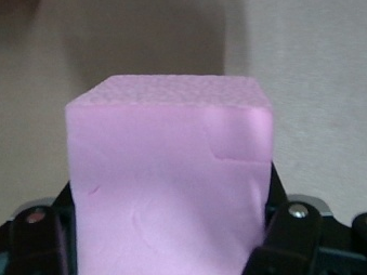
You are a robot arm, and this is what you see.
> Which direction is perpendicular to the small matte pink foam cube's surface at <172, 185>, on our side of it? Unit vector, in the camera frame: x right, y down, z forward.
(-0.06, 0.31, -0.95)
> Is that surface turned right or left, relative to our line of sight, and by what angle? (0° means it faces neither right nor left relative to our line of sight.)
Left by 5 deg
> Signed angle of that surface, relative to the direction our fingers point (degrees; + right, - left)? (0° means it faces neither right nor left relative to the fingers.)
-1
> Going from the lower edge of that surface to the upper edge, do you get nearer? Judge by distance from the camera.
Yes
